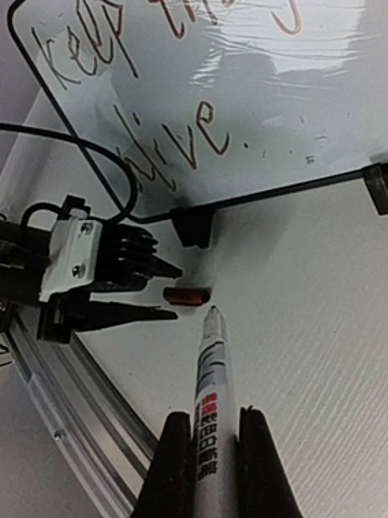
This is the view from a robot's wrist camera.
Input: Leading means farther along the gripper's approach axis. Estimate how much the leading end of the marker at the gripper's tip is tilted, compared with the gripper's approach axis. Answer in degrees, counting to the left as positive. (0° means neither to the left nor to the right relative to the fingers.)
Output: 1
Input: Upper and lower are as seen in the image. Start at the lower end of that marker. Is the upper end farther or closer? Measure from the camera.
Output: Farther.
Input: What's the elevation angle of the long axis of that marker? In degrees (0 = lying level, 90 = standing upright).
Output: 44°.
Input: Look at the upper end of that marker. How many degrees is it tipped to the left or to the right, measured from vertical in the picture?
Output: 1° to the left.
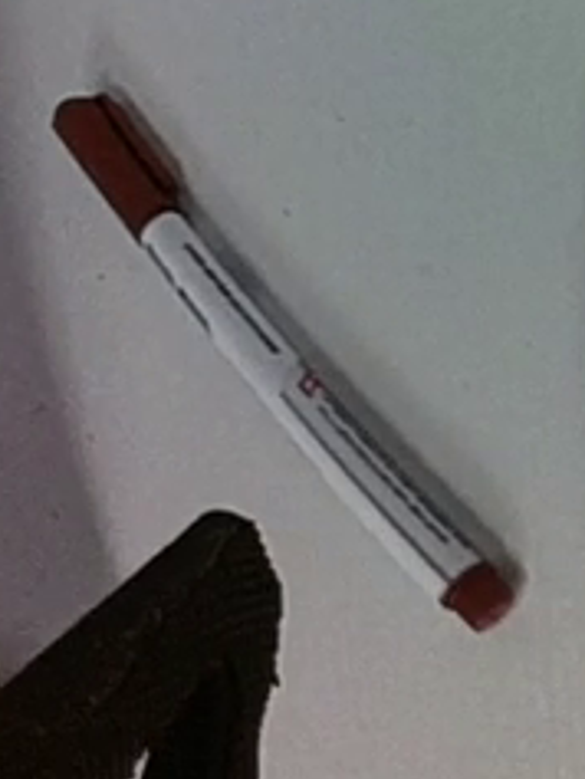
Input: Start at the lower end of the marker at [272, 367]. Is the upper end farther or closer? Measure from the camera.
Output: Farther.
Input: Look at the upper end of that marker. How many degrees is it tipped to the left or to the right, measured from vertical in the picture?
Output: 39° to the left.
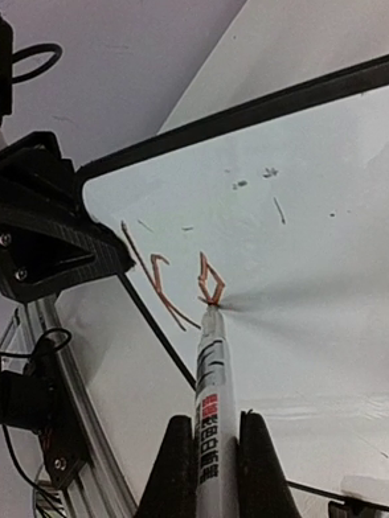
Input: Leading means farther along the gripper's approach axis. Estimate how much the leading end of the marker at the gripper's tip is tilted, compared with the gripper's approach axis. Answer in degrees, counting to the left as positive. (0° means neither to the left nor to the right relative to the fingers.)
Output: 1
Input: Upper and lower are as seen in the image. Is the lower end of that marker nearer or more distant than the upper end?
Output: Nearer.
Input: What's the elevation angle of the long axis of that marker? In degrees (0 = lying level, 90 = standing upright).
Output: 30°.
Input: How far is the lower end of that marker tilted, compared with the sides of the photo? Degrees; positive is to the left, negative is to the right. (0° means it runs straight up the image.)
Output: 0
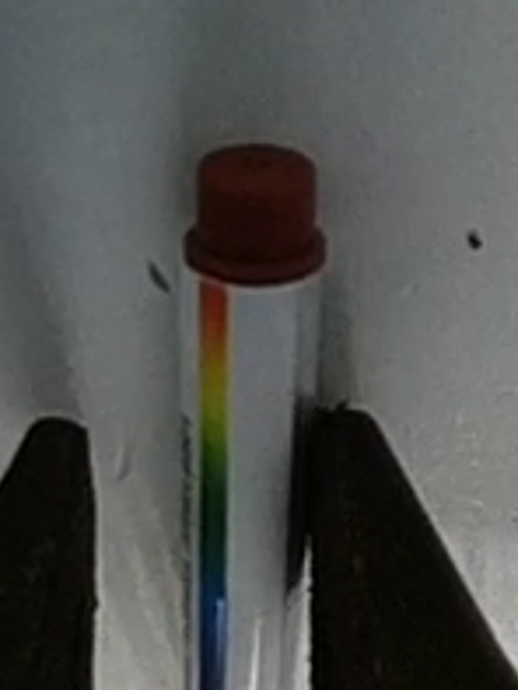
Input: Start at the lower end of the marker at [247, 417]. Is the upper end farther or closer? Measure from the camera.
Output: Closer.
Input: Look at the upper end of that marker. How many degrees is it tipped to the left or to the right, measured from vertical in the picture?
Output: 0°.
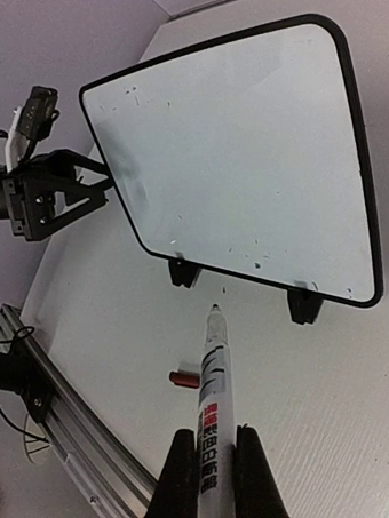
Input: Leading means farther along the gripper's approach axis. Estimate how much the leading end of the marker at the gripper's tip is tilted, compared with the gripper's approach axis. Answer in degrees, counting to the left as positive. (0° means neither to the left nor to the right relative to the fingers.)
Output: 0
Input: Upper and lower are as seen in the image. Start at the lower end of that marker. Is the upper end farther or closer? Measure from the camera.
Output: Farther.
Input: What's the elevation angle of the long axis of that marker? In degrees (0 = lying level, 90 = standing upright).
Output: 34°.
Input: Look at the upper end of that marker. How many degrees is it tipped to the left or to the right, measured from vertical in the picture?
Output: 0°.
